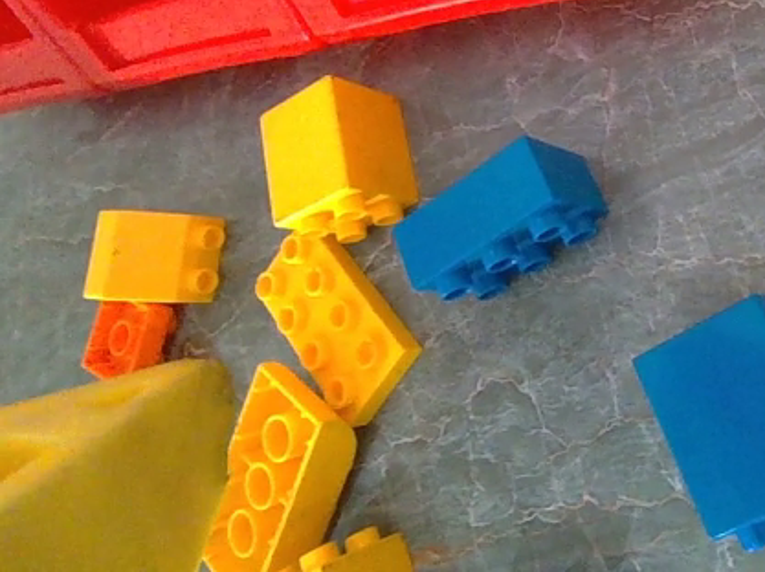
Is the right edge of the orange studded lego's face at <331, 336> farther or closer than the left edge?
closer
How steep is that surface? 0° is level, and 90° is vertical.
3°
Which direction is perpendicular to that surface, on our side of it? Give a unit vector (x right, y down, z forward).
(-0.66, -0.06, -0.75)
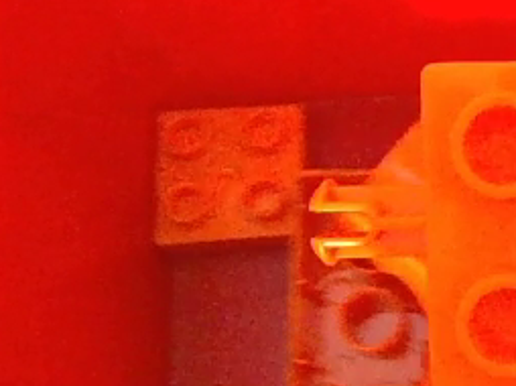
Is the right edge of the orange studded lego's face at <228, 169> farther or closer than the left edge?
closer
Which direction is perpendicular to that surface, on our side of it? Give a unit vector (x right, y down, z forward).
(-0.20, -0.22, -0.96)
